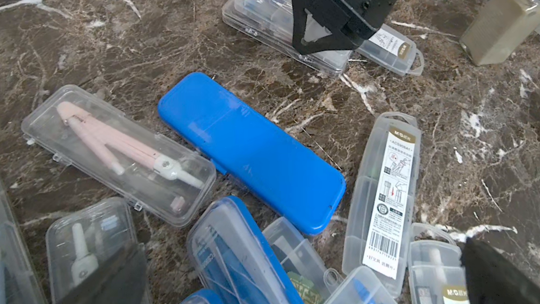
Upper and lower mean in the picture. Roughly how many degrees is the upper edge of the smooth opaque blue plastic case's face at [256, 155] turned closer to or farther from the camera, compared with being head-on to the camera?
Farther from the camera by 23 degrees.
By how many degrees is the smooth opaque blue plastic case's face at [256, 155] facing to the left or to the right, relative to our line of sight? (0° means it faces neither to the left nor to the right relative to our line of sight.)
To the right by 3 degrees.
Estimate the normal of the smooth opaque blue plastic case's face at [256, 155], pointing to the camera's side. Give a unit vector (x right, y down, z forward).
[0.09, -0.40, -0.91]
